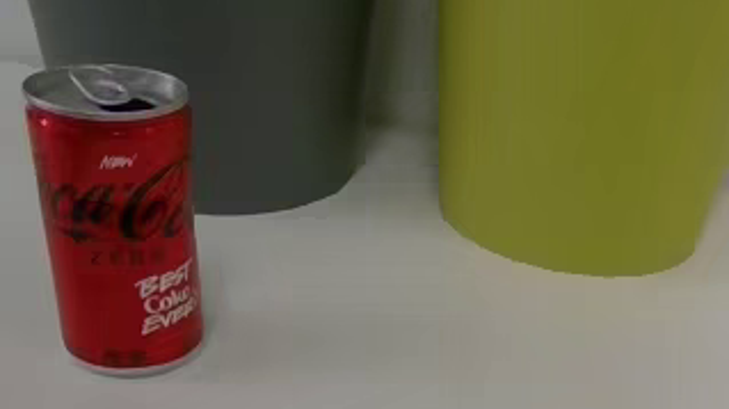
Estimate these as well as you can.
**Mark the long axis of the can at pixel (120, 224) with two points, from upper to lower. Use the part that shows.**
(107, 64) and (133, 374)

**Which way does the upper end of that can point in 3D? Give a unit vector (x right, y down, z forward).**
[0.08, -0.92, -0.38]

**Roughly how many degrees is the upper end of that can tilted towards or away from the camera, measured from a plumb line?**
away by 1°

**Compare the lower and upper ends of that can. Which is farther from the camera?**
lower

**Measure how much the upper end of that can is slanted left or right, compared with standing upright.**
right by 2°

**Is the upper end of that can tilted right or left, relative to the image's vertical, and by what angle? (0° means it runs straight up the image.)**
left by 5°

